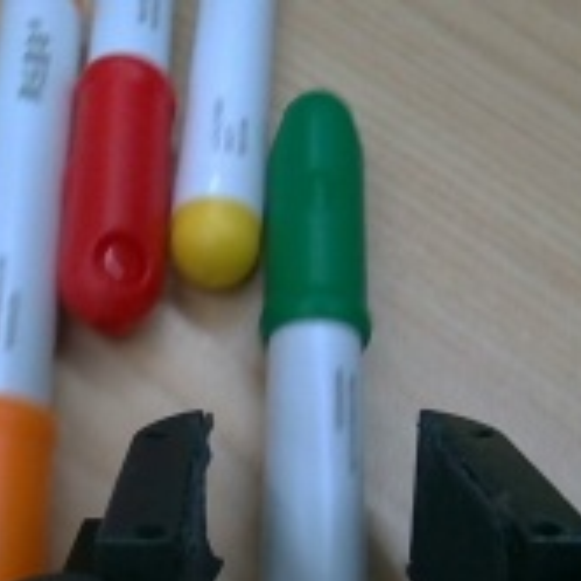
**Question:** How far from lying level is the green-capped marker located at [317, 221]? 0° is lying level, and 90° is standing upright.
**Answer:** 1°

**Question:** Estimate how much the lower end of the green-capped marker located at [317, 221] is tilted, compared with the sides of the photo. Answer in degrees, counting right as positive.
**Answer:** -1

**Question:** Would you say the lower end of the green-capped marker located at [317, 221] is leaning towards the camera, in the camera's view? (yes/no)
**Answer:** yes

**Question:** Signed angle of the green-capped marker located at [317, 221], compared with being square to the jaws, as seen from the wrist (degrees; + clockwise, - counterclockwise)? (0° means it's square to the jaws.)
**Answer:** 3

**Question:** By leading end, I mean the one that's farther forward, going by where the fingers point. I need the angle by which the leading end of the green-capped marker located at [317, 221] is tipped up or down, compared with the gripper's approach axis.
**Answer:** up by 51°

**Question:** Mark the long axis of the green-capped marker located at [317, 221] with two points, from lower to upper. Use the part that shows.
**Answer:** [315, 341] and [318, 92]

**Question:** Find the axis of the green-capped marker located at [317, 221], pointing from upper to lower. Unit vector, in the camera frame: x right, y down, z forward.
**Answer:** x=-0.02, y=0.85, z=-0.53

